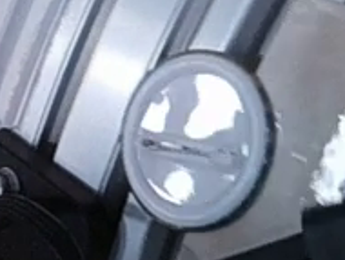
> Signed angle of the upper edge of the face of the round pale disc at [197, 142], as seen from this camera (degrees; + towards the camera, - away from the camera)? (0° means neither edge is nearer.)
-5
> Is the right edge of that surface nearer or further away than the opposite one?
Nearer.
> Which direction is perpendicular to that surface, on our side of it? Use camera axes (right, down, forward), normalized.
(-0.52, -0.09, -0.85)
